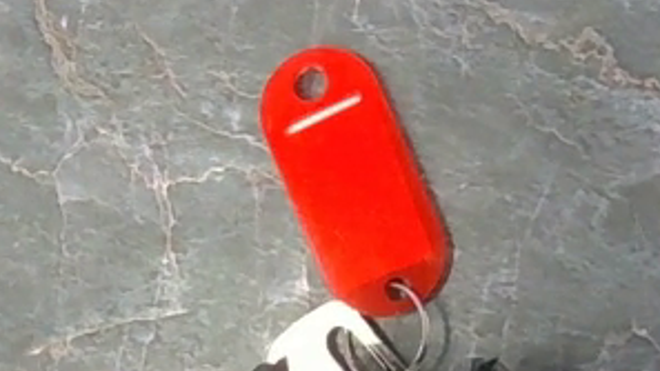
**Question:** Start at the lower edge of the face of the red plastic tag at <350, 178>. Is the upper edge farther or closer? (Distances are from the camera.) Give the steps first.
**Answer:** Normal (right, down, forward): x=-0.31, y=-0.16, z=-0.94
Result: farther

